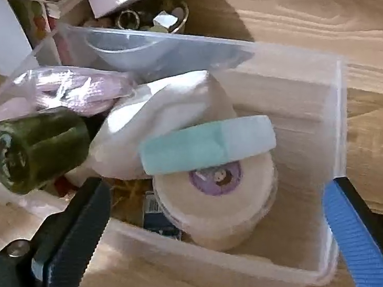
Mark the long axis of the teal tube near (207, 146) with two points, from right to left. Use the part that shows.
(274, 130) and (140, 161)
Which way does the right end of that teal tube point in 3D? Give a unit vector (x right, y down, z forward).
[0.97, -0.22, -0.06]
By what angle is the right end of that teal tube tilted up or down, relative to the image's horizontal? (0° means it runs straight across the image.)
13 deg up
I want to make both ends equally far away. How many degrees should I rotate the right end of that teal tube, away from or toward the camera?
turn it 1 deg away from the camera
